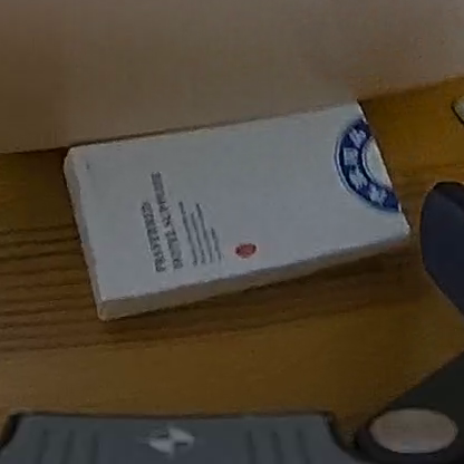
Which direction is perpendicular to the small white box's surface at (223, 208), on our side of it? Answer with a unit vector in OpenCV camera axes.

x=0.15, y=-0.30, z=-0.94

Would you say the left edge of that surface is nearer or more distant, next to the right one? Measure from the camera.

nearer

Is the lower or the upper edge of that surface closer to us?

the lower edge

